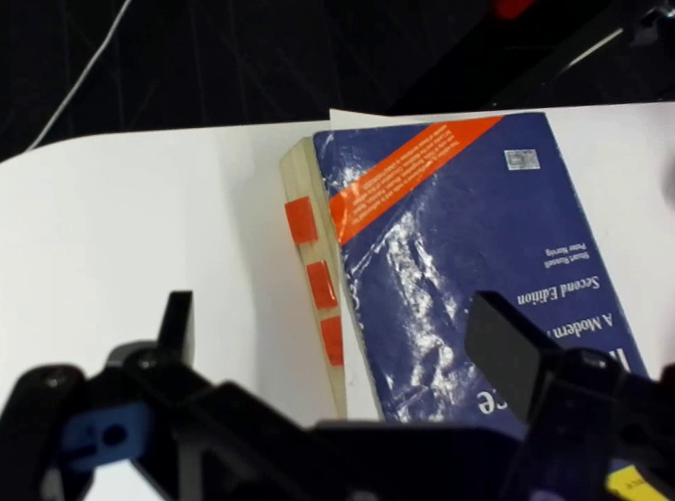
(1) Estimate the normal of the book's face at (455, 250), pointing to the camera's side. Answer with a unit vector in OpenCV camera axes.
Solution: (0.43, -0.24, -0.87)
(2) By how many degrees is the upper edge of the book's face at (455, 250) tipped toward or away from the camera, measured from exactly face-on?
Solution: Away by 17°
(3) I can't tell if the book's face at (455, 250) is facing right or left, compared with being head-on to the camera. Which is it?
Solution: Right
